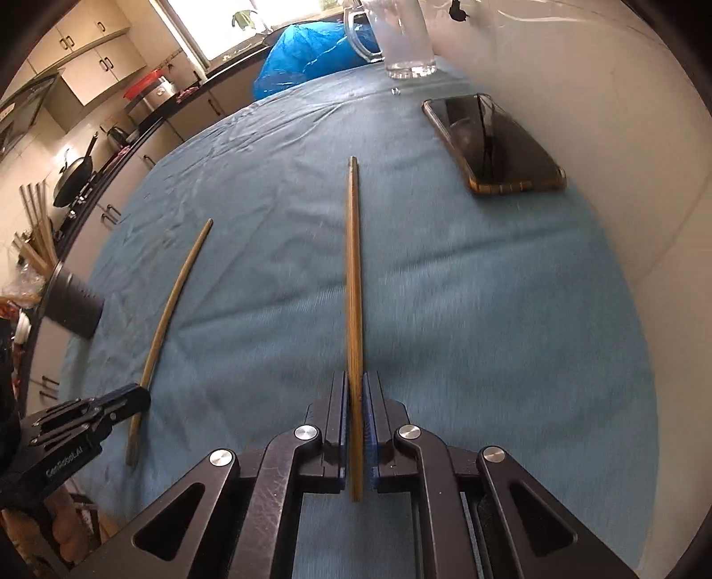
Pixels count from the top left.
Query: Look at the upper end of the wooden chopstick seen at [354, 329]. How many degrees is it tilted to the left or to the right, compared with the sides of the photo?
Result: Left by 1 degree.
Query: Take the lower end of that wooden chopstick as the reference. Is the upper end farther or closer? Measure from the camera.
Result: Farther.
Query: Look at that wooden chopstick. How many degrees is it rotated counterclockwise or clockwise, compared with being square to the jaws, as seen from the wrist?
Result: CCW by 1 degree.
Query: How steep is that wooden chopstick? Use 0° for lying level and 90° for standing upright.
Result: 0 degrees.
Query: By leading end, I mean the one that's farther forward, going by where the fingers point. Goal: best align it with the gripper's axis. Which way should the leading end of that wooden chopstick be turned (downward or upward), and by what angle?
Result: Turn it down by 48 degrees.
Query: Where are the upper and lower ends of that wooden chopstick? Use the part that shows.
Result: [351, 156] and [357, 501]
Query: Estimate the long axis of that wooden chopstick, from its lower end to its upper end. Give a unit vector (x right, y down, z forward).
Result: [-0.02, -0.86, 0.51]
